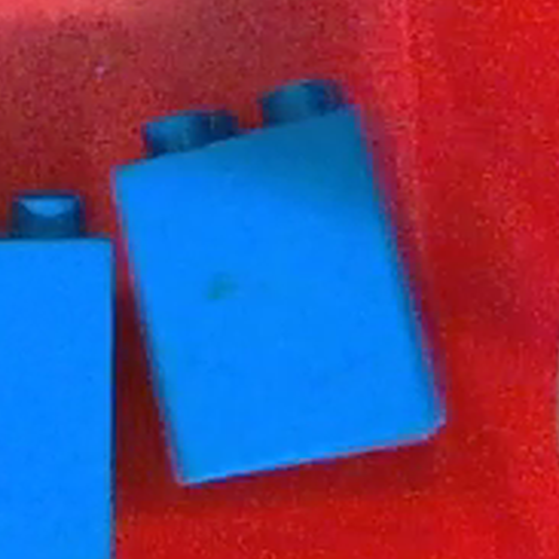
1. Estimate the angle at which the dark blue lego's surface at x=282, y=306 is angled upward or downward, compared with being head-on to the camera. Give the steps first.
Normal (right, down, forward): [0.14, 0.10, -0.99]
Result: 7 degrees downward
